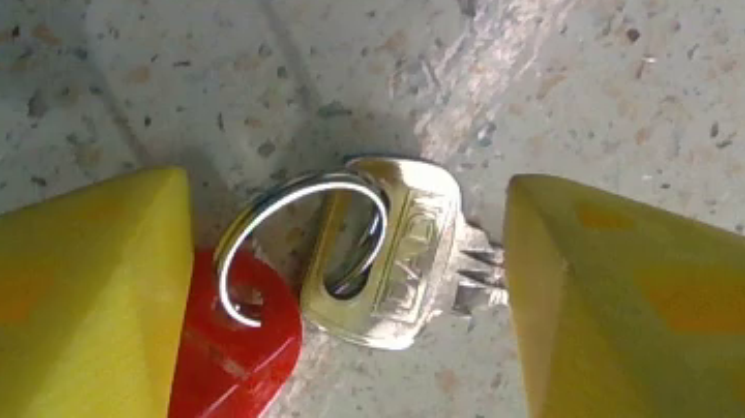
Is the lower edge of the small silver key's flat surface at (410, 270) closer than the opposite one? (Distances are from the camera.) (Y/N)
N
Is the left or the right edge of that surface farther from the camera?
the right edge
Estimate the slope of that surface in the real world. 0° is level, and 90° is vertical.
3 degrees
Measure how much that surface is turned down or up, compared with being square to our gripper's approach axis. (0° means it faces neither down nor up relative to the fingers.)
24 degrees up
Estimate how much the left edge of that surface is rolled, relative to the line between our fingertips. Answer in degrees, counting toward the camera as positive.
21
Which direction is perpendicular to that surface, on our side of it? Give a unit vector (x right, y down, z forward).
[0.38, 0.36, -0.85]
